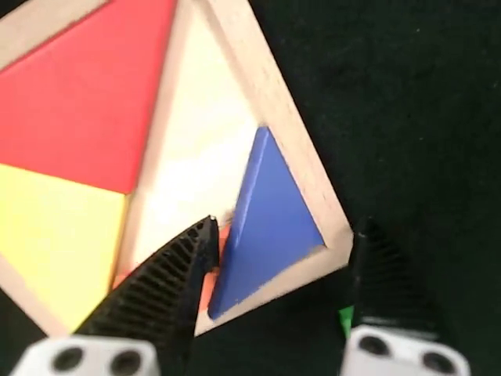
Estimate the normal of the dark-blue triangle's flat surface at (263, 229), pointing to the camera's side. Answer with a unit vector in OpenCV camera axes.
x=0.22, y=0.30, z=-0.93

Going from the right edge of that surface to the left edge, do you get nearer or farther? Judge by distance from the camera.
Nearer.

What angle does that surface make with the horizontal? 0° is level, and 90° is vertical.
8°.

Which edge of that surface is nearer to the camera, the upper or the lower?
The upper edge.

